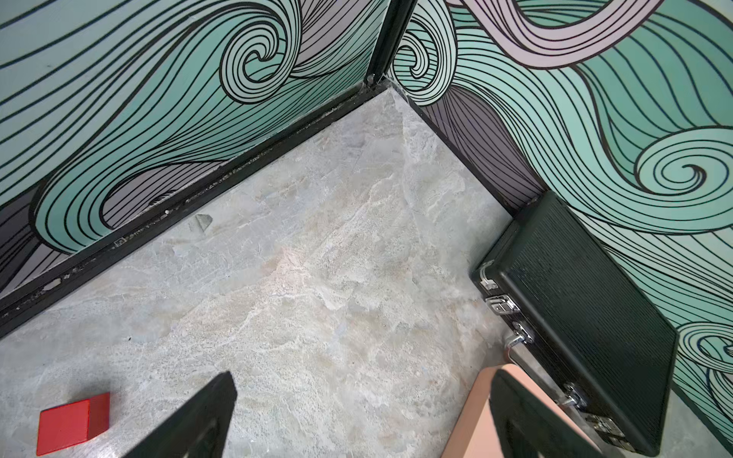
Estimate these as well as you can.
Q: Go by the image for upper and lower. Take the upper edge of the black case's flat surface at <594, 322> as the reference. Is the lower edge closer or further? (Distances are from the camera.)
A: closer
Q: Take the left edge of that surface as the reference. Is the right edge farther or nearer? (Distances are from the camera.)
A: farther
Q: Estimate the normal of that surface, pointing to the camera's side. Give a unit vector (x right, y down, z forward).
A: x=0.31, y=-0.36, z=-0.88
